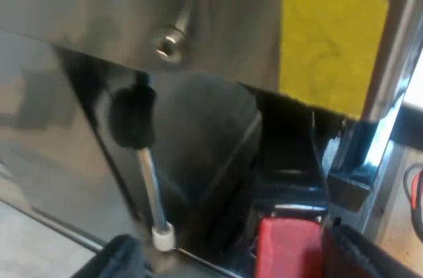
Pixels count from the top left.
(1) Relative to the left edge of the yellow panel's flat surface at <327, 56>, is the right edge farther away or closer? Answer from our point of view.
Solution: closer
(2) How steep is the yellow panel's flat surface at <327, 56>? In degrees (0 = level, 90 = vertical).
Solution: 85°
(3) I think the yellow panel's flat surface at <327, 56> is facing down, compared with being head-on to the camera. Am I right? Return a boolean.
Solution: true
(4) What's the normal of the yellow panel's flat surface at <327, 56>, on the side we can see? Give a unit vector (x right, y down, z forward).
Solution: [-0.50, 0.62, -0.61]
